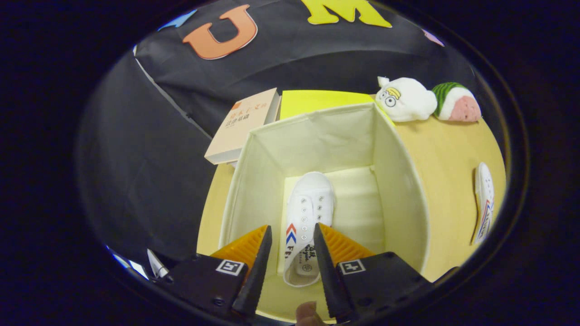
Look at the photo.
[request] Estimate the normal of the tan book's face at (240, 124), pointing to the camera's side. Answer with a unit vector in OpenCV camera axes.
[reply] (-0.36, -0.50, -0.79)
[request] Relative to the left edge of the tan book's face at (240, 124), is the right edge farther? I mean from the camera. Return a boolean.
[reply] false
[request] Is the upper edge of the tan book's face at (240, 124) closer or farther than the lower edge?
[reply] farther
